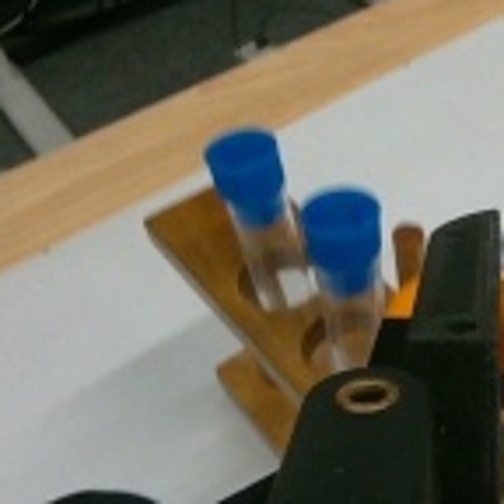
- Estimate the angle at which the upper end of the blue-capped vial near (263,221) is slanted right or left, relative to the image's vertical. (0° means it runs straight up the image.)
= 18° left.
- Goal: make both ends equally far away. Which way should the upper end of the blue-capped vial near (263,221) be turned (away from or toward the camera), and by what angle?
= Turn it 35° away from the camera.
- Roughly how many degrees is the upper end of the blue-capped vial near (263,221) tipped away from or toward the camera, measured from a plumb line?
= 7° away.
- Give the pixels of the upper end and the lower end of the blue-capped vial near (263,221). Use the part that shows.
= (234,131) and (292,308)
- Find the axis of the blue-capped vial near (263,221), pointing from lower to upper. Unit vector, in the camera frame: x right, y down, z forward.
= [-0.26, -0.77, -0.59]
